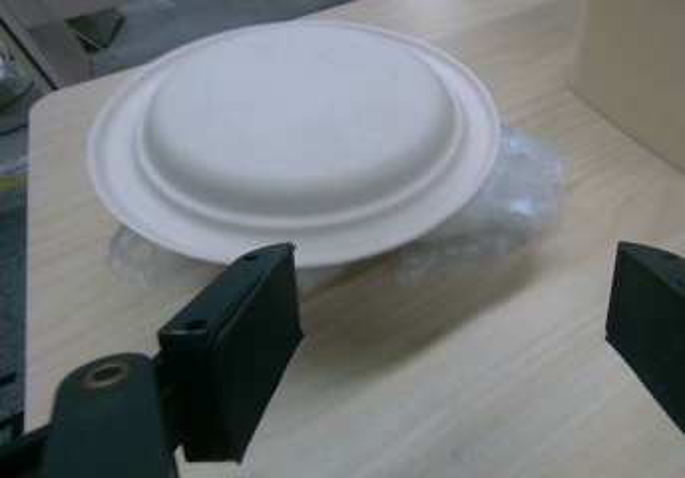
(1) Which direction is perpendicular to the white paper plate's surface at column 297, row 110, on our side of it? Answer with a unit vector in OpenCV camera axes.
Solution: [-0.12, -0.59, -0.80]
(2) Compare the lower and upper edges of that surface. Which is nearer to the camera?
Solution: Lower.
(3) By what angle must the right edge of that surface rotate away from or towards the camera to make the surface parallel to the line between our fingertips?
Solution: Turn it towards the camera by 2°.
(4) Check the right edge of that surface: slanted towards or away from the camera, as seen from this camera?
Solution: Towards.
